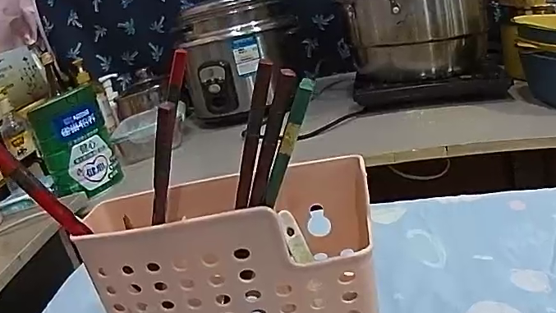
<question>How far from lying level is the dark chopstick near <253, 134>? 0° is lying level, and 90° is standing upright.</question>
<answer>66 degrees</answer>
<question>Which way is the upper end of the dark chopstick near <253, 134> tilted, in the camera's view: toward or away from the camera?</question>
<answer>toward the camera</answer>
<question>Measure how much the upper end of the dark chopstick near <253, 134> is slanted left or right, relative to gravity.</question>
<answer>22 degrees right</answer>
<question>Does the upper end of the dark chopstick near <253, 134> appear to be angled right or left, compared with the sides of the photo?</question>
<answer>right</answer>
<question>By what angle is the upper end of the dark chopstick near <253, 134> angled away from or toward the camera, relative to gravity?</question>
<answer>12 degrees toward the camera</answer>
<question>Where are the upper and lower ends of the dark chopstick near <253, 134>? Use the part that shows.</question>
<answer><267, 60> and <240, 209></answer>
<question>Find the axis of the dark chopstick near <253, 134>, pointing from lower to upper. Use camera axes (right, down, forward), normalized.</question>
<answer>(0.17, -0.87, -0.46)</answer>
